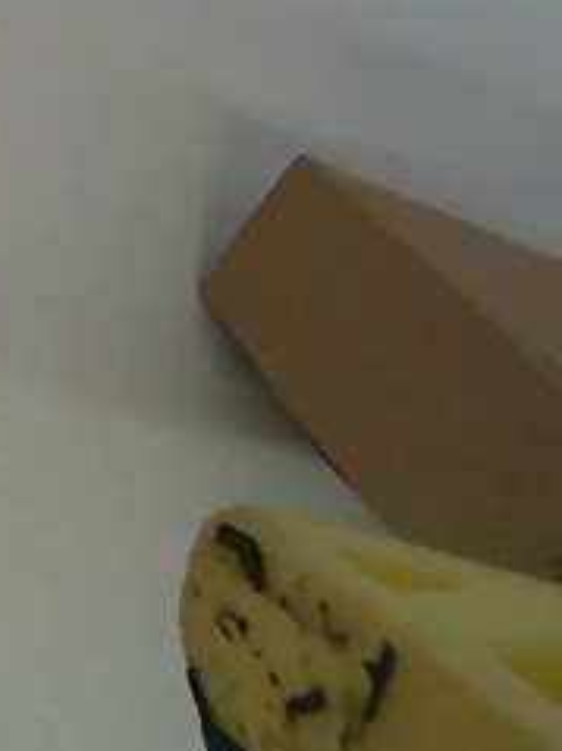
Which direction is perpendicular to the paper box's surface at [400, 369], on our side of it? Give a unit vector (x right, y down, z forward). x=-0.71, y=-0.08, z=-0.70
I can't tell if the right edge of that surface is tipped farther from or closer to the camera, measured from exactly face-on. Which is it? closer
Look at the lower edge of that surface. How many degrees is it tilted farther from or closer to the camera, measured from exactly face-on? 6 degrees closer
